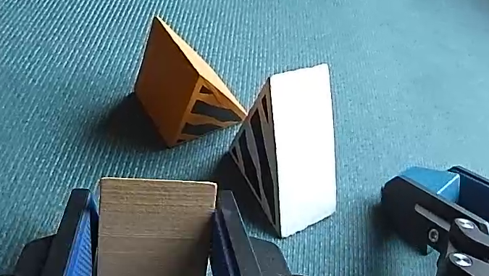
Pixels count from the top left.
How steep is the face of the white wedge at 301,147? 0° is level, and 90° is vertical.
45 deg.
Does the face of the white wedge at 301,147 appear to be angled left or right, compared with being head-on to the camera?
Right.
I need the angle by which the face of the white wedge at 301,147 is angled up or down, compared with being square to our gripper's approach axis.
Up by 12 deg.
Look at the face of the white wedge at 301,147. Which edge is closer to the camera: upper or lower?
Upper.
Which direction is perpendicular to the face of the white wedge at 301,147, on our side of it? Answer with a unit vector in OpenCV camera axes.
(0.60, 0.15, -0.79)
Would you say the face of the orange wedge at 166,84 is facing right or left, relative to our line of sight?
Left.
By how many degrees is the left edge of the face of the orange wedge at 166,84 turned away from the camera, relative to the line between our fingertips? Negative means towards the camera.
59
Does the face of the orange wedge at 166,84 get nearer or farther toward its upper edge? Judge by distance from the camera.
Nearer.
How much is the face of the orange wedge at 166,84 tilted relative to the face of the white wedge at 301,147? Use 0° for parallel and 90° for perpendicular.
86 deg.
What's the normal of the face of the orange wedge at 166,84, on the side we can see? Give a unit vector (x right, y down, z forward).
(-0.74, 0.29, -0.61)
